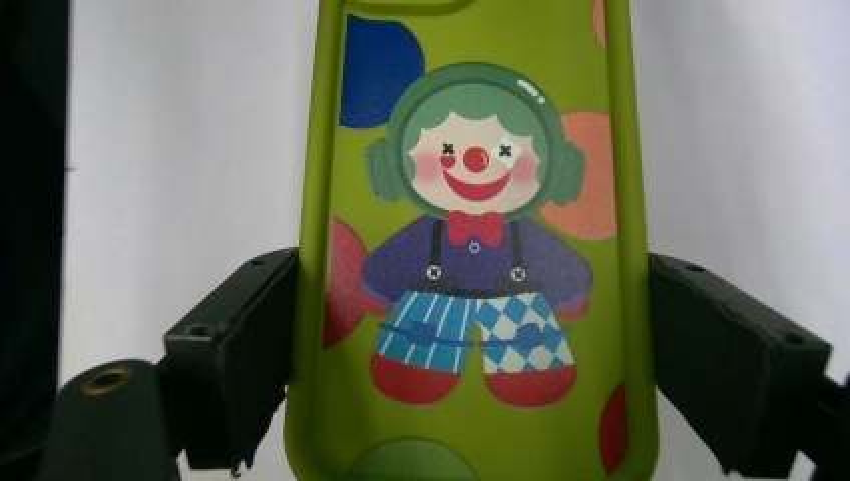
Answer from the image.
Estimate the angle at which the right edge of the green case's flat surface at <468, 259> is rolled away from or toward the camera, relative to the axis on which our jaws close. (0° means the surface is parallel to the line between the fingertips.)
0 degrees

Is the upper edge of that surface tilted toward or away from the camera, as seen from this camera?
away from the camera

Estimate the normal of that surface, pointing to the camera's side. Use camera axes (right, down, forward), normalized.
x=0.00, y=-0.20, z=-0.98

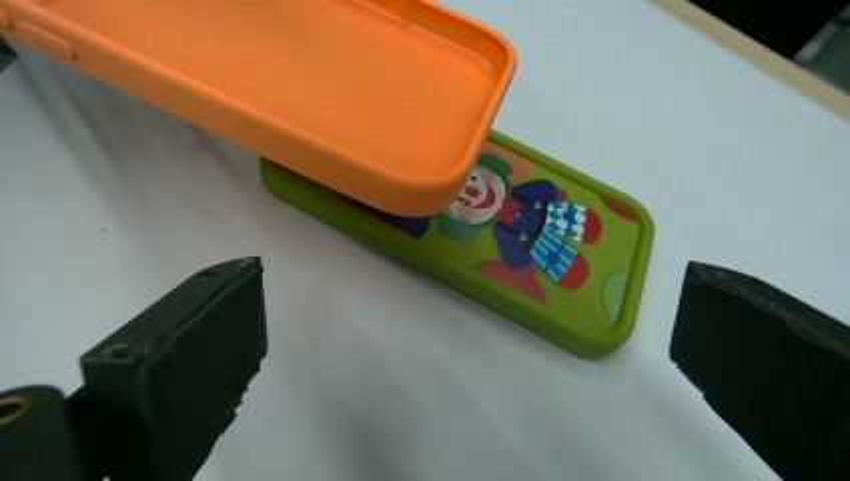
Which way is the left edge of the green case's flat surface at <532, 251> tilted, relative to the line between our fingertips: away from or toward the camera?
toward the camera

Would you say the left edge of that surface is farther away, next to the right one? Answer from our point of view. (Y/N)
N

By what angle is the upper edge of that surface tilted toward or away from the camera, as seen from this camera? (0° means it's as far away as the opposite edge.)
34 degrees away from the camera

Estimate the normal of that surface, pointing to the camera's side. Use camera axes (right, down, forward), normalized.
x=0.17, y=-0.54, z=-0.82

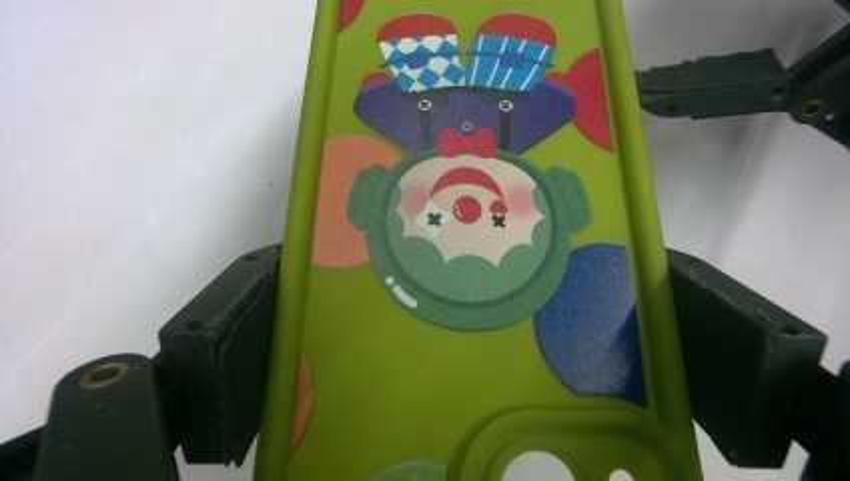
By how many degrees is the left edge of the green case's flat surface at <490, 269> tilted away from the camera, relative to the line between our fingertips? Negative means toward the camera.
3

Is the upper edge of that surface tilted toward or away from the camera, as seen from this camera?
away from the camera

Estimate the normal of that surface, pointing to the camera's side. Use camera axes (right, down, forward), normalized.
x=-0.04, y=-0.31, z=-0.95

